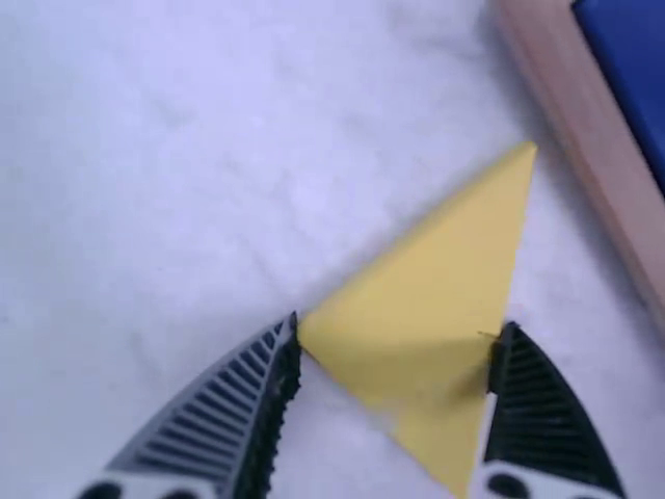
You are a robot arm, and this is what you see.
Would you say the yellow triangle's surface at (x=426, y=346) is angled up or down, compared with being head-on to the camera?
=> down
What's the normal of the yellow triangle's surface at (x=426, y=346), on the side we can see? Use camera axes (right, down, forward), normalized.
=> [-0.05, 0.25, -0.97]
